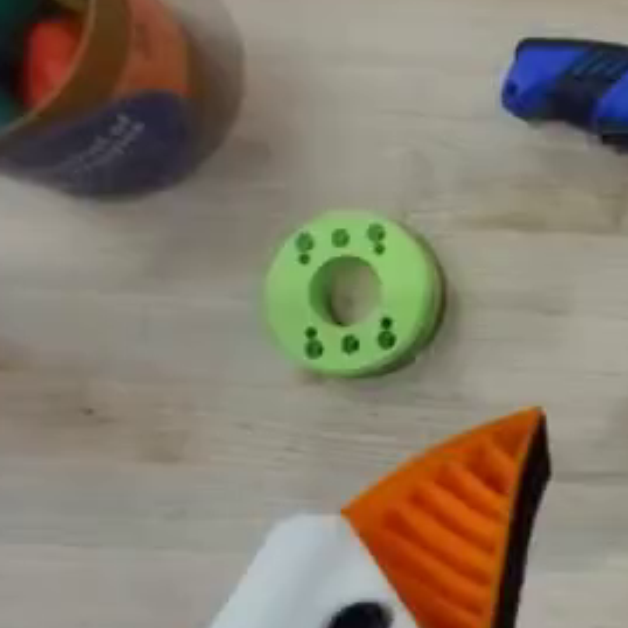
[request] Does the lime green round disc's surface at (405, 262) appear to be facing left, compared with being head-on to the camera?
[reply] Yes
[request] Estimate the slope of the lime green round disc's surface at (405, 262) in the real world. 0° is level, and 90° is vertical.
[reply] 0°
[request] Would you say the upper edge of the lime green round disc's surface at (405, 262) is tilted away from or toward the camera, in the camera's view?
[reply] Away
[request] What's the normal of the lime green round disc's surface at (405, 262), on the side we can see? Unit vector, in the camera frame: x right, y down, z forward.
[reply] x=-0.45, y=-0.16, z=-0.88
